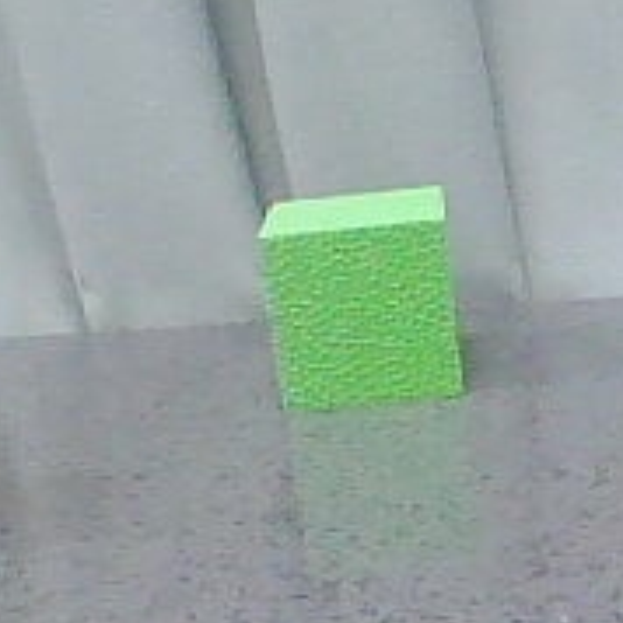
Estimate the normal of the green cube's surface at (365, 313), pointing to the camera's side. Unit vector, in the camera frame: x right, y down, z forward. (-0.04, 0.26, -0.96)
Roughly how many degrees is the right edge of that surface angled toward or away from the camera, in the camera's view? toward the camera by 1 deg
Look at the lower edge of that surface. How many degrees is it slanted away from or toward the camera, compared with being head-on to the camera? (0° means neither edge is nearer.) away from the camera by 15 deg
